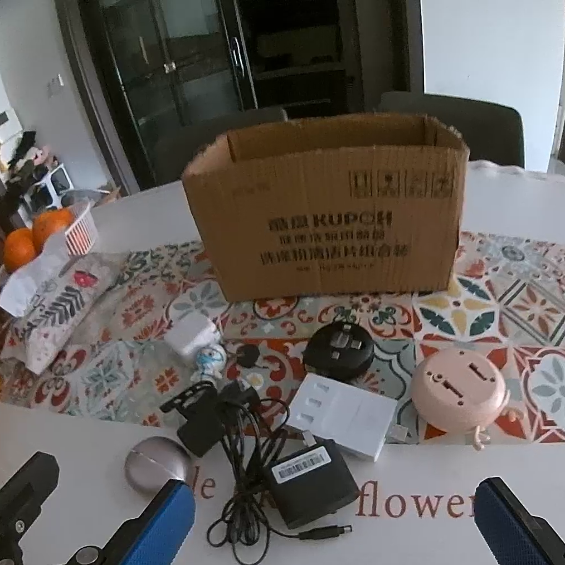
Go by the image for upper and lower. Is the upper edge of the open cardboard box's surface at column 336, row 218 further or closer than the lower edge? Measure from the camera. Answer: closer
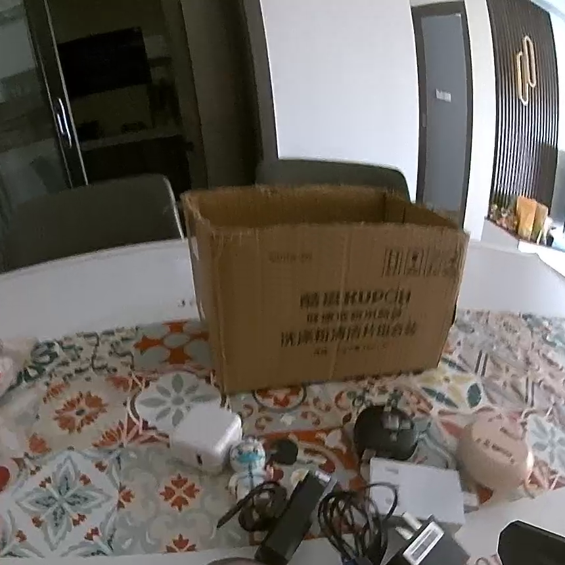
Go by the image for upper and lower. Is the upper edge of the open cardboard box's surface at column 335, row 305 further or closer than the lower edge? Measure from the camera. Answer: closer
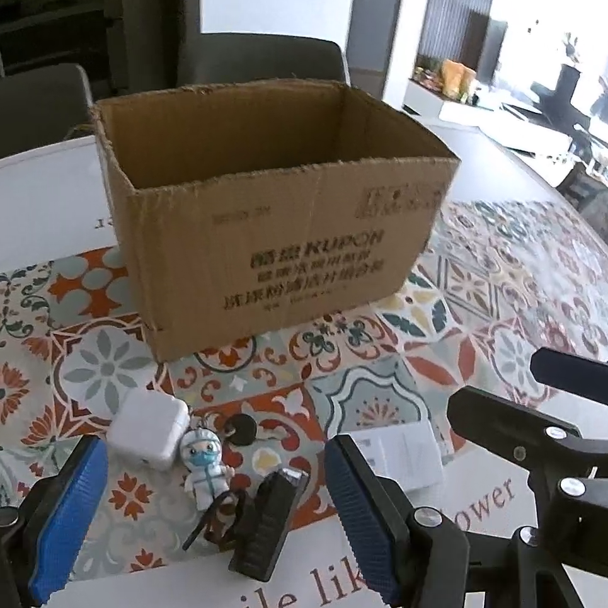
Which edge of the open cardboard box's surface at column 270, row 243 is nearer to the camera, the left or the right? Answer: left
